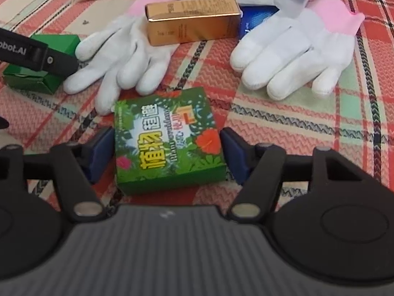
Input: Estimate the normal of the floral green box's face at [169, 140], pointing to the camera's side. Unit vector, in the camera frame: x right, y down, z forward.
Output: x=-0.02, y=-0.48, z=-0.87
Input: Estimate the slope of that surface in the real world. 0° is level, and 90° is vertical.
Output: 1 degree
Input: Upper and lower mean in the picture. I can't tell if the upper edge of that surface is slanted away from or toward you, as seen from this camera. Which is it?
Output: away
